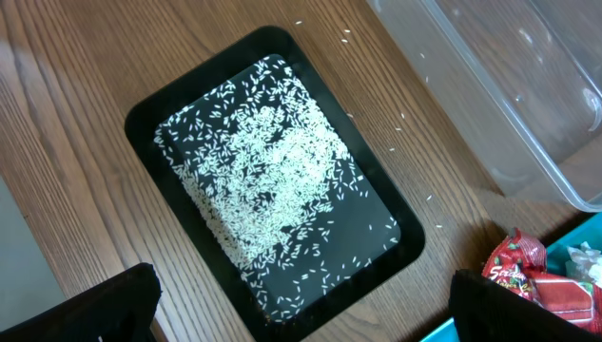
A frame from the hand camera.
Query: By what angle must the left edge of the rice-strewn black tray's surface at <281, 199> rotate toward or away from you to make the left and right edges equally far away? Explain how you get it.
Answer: Normal (right, down, forward): (0.00, -0.10, -1.00)
Result: turn it toward me by 3°
